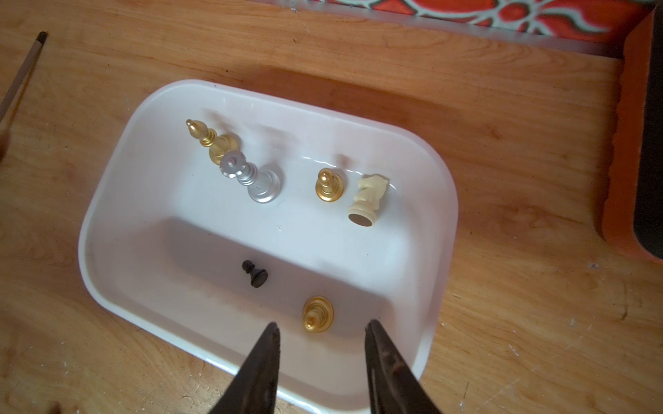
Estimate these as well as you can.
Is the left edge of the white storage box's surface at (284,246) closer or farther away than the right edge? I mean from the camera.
farther away
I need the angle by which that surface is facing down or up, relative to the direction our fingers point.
37° up
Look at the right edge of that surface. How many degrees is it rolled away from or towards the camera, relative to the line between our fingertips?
8° towards the camera
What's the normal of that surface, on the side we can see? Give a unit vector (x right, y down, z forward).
[-0.12, -0.16, -0.98]
